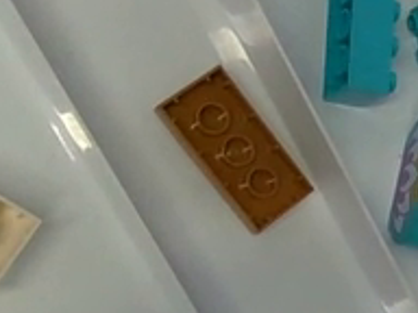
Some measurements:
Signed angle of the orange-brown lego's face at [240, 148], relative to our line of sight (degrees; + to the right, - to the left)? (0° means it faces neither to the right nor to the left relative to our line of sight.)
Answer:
15
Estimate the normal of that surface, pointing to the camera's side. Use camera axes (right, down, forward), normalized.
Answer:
(0.22, -0.08, -0.97)
